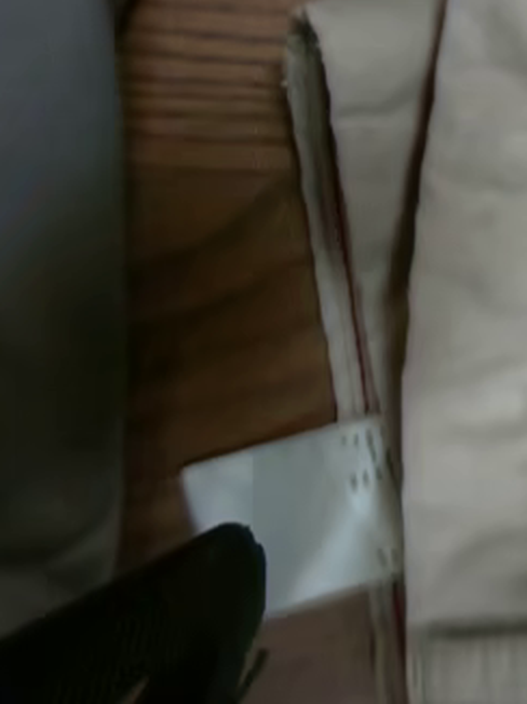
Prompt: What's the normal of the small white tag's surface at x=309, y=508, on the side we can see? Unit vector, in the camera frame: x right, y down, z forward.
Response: (-0.18, 0.10, -0.98)

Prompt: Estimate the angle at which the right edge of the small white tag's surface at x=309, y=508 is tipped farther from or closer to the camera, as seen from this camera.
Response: 7° closer

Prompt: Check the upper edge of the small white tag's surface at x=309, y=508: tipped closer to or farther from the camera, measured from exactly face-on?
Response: Closer

